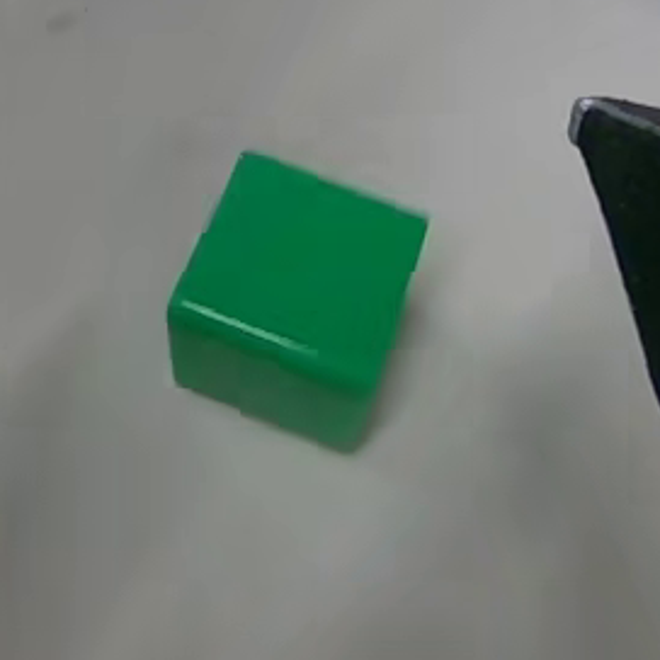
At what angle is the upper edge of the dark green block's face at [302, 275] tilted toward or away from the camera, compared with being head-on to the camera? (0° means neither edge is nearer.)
away by 25 degrees
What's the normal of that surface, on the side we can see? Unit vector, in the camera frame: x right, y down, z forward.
x=0.07, y=-0.37, z=-0.93
